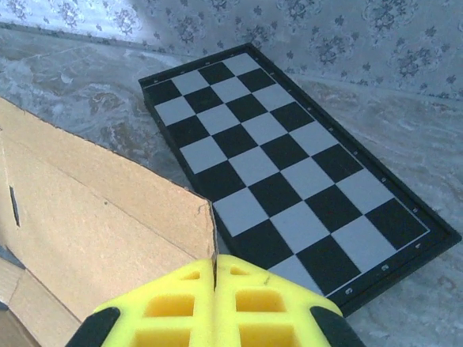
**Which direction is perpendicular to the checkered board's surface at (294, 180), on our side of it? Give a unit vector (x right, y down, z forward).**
(0.01, -0.57, -0.82)

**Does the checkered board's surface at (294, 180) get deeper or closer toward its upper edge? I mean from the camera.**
Deeper.

